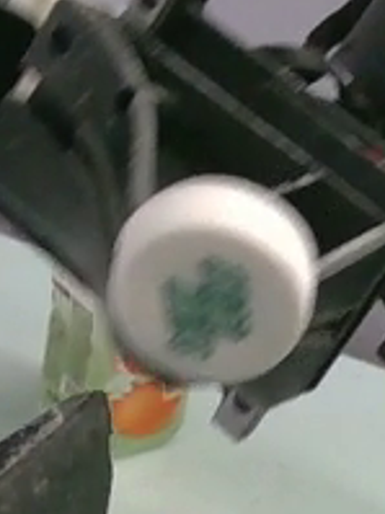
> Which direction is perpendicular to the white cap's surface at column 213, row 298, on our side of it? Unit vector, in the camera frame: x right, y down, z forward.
[-0.19, 0.54, -0.82]
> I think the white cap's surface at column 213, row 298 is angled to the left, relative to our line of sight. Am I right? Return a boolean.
True
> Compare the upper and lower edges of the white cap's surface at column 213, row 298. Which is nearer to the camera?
Upper
